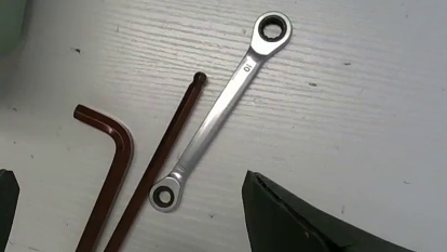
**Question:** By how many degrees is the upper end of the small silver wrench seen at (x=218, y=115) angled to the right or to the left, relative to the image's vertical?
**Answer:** 33° right

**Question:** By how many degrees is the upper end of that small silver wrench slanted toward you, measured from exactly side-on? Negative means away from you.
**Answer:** 0

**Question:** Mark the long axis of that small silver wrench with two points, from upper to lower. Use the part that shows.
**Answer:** (x=283, y=14) and (x=157, y=209)

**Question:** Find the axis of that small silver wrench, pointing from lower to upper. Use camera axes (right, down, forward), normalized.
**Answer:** [0.54, -0.84, -0.01]

